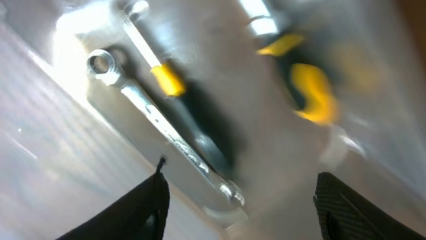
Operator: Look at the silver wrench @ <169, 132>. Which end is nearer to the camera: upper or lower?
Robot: upper
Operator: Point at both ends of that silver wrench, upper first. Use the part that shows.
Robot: <93, 50> and <240, 207>
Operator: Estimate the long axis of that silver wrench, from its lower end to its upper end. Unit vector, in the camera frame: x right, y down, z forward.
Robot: (-0.60, -0.72, -0.34)
